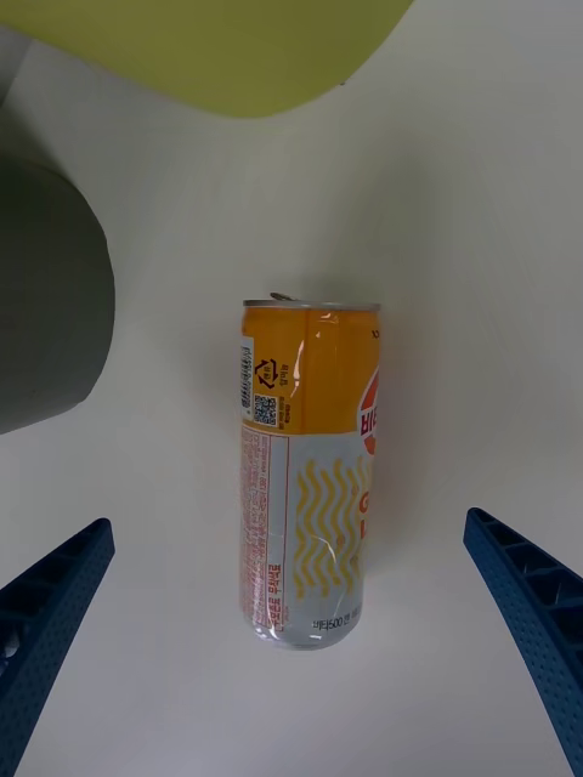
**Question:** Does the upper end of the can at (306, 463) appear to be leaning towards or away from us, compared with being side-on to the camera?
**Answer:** Towards

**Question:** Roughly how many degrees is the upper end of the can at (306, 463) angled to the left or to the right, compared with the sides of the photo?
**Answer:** 2° right

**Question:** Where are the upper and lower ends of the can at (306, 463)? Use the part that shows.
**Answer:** (311, 296) and (300, 648)

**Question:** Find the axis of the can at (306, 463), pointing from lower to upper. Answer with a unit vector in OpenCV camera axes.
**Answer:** (0.02, -0.98, -0.17)

